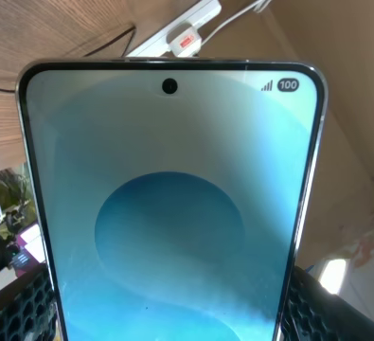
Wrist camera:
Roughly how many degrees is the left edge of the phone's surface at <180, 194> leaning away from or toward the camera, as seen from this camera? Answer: 2 degrees toward the camera
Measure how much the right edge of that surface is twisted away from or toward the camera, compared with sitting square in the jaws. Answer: 0 degrees
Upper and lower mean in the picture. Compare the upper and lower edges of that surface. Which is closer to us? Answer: The upper edge
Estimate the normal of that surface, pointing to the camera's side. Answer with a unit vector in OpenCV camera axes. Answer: (0.05, 0.33, -0.94)
